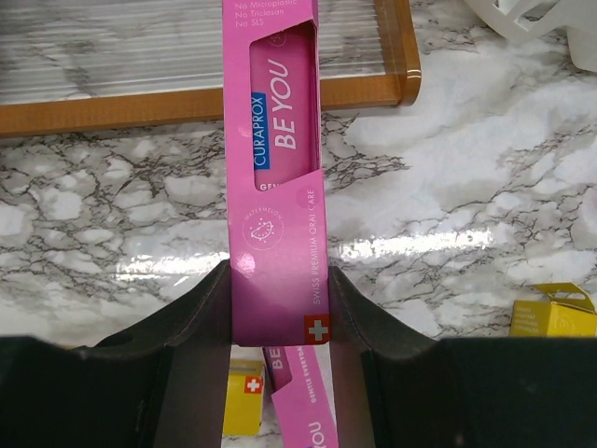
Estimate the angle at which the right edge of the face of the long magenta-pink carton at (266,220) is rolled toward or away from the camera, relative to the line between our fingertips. 0 deg
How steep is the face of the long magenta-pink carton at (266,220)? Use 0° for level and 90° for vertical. 4 deg
